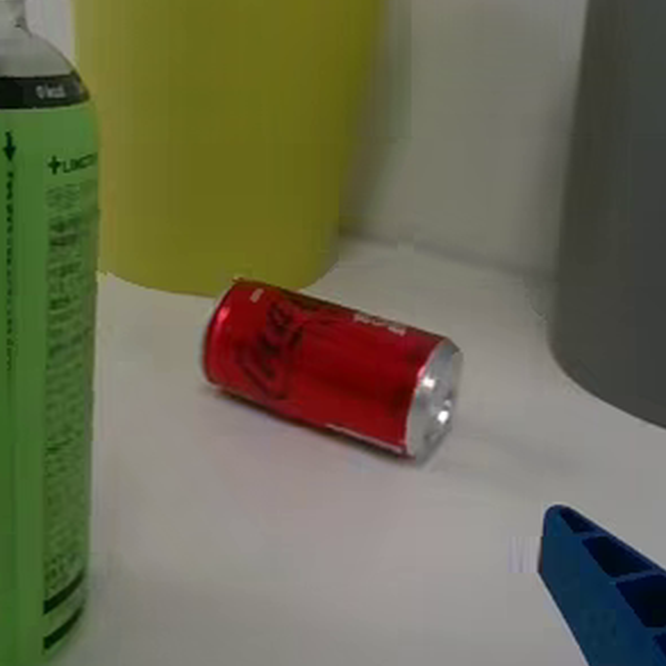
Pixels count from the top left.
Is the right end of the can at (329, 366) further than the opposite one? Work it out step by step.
Ends: right (454, 409); left (208, 325)
Axis, left to right (right, down, forward): [0.89, 0.29, -0.34]
Result: No
